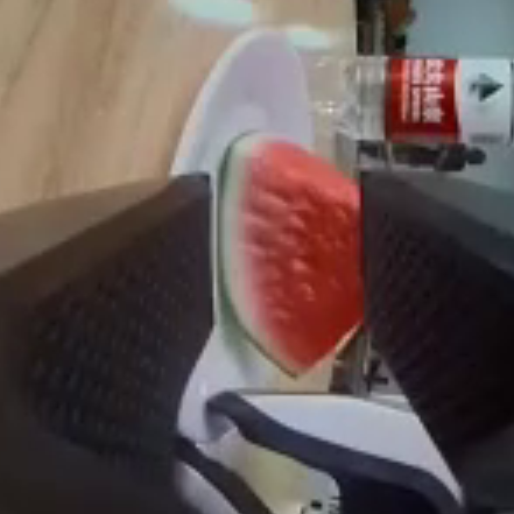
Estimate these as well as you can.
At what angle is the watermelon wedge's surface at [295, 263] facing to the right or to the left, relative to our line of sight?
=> 0 degrees.
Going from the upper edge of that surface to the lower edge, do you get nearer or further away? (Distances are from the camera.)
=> Further away.
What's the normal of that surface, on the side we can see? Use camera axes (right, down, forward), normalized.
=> [-0.07, 0.48, -0.87]
